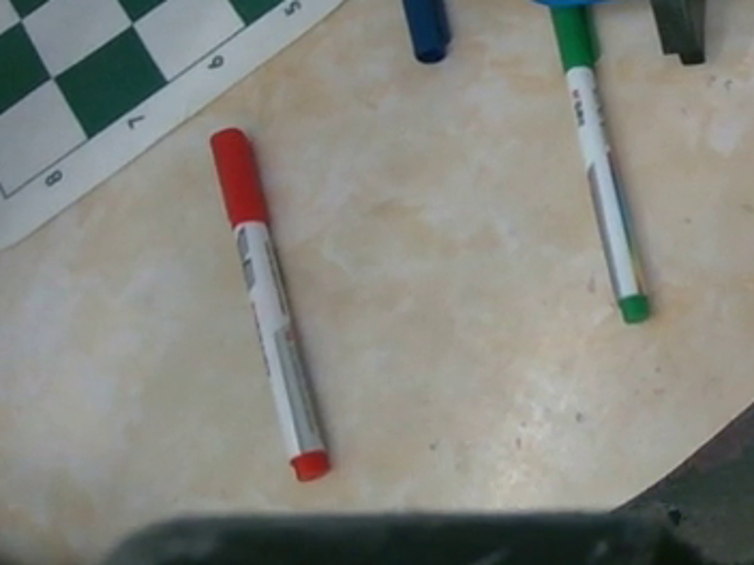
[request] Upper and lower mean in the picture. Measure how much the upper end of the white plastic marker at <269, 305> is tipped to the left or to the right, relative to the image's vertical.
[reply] 14 deg to the left
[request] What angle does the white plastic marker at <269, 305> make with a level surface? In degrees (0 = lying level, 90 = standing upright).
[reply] 0 deg
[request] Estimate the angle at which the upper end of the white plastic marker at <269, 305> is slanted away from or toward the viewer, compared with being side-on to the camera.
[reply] 26 deg away from the viewer
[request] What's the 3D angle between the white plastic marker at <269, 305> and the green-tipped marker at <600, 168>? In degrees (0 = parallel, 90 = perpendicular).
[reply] 8 deg
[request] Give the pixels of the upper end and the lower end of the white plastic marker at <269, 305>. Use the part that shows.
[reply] <226, 129> and <313, 479>
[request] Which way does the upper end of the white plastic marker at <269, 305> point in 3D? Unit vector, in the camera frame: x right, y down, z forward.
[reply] (-0.24, -0.87, 0.43)
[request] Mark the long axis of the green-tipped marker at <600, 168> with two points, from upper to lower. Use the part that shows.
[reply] <565, 7> and <635, 323>
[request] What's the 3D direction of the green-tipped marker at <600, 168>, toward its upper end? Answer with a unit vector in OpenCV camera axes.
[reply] (-0.12, -0.92, 0.37)
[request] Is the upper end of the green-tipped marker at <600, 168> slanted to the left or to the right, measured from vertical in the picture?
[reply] to the left
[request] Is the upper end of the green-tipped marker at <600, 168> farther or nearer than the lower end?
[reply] farther
